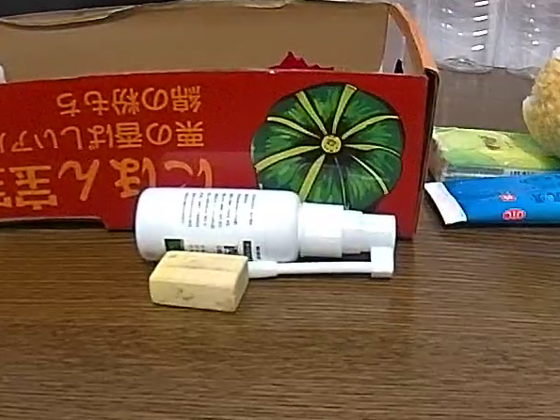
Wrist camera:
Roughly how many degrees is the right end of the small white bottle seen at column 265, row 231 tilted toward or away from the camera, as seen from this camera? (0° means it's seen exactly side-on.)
2° away

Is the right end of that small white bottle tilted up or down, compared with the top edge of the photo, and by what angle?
10° down

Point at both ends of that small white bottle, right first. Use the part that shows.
column 395, row 255 and column 135, row 211

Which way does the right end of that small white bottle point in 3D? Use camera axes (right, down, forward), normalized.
[0.98, 0.17, 0.04]

